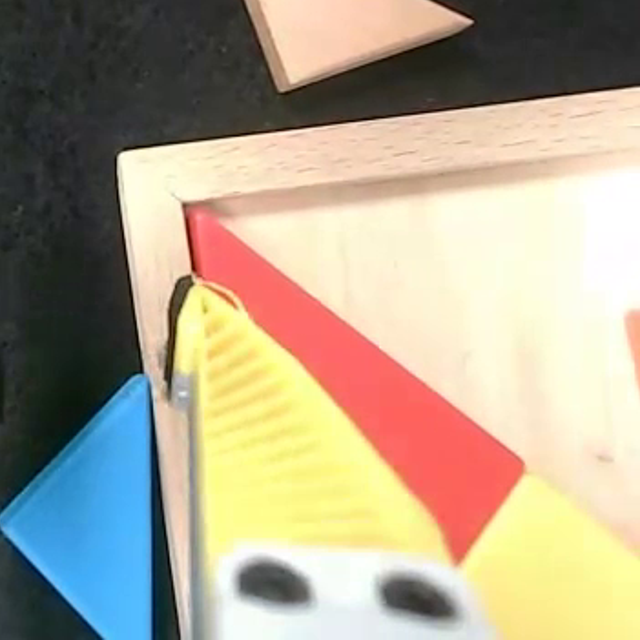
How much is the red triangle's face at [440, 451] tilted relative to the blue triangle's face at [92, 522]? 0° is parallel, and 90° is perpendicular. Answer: 6 deg
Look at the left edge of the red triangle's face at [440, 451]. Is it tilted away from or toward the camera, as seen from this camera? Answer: Toward
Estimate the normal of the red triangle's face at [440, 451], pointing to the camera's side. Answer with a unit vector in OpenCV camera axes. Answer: [0.39, 0.00, -0.92]
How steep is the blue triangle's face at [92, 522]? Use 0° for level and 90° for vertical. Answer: 5 deg
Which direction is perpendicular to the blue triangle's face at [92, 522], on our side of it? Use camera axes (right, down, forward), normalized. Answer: [0.31, -0.07, -0.95]
